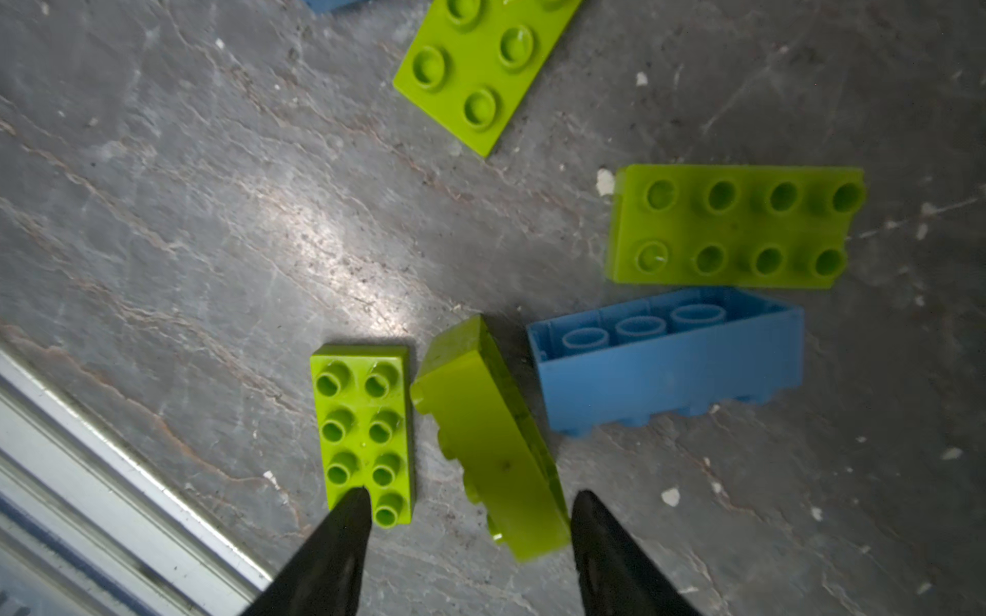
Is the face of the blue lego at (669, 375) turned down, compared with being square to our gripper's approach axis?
no
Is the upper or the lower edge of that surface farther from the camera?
lower
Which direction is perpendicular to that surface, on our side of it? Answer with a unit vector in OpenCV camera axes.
[0.01, 0.24, -0.97]
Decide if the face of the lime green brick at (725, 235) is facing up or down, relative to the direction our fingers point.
up
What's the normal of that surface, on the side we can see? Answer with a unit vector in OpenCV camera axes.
[0.02, 0.30, -0.96]
